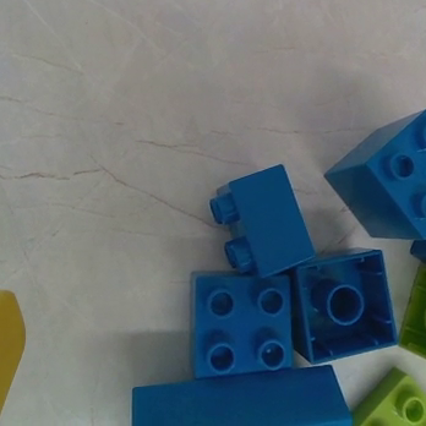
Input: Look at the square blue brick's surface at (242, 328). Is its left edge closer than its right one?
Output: Yes.
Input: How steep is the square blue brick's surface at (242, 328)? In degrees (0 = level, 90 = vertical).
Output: 2°.
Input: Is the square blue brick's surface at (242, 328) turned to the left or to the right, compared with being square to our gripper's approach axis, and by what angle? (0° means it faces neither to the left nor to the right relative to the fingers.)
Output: 13° to the right.
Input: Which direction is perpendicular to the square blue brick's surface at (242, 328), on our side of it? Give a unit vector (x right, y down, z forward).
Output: x=0.09, y=-0.02, z=-1.00
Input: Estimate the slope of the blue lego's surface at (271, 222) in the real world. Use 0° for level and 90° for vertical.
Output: 4°.
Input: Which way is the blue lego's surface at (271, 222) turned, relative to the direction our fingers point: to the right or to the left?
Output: To the right.
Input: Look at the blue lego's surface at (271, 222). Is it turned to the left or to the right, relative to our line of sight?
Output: To the right.
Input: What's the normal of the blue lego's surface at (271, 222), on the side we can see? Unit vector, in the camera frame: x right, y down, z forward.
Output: x=0.07, y=-0.03, z=-1.00
